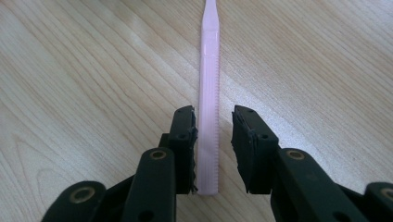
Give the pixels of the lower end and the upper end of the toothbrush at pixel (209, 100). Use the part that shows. (207, 195) and (210, 0)
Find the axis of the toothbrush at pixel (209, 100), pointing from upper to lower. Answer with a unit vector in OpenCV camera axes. x=-0.03, y=0.99, z=-0.16
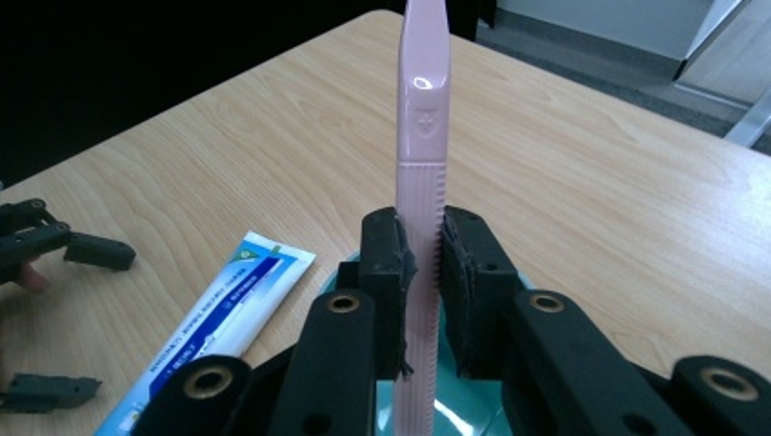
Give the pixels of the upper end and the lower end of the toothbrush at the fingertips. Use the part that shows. (425, 0) and (422, 435)
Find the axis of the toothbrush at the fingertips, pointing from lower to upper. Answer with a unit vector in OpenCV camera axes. x=-0.01, y=-0.97, z=-0.23
